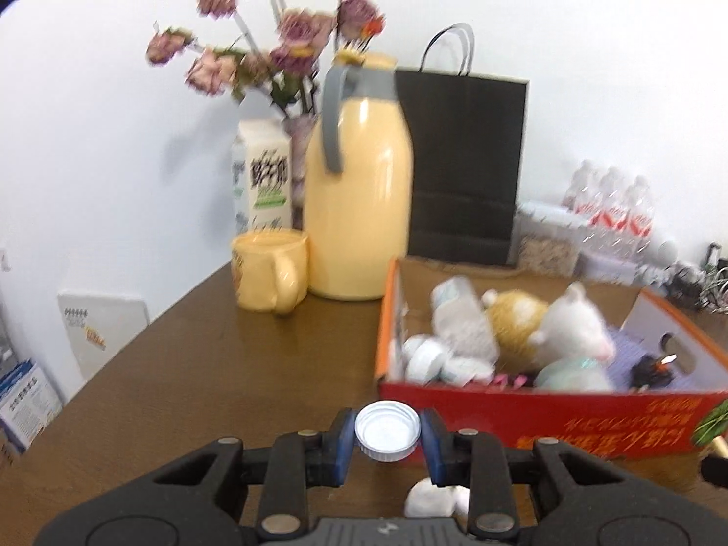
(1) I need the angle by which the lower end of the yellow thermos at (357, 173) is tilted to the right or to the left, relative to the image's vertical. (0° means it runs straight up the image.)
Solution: To the left by 4°
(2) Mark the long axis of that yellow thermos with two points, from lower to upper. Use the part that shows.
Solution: (350, 300) and (366, 48)
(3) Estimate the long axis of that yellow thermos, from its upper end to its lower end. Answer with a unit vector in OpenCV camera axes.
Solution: x=-0.05, y=0.95, z=0.29
